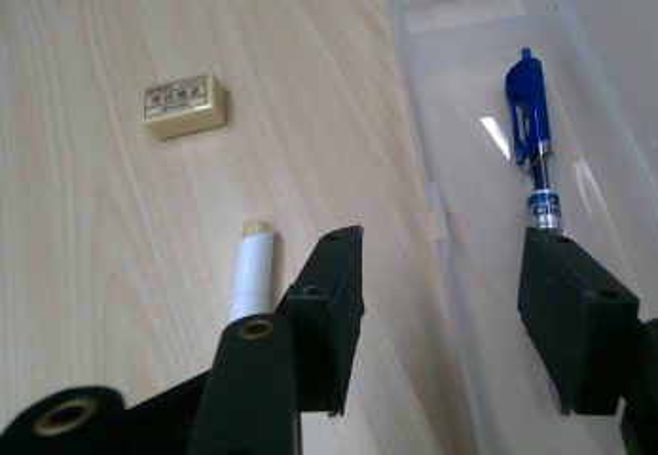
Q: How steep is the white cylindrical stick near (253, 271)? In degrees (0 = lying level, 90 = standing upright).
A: 0 degrees
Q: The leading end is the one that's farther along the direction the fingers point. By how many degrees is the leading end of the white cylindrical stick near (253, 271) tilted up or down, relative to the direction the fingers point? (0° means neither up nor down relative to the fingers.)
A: up by 47 degrees
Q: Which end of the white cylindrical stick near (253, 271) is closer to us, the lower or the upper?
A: the lower end
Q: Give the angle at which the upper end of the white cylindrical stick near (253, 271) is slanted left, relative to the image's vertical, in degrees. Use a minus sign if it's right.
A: -7
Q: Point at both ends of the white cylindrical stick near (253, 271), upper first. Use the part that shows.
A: (259, 221) and (246, 322)
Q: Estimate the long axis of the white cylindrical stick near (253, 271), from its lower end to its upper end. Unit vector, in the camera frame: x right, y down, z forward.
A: x=0.04, y=-0.91, z=0.41
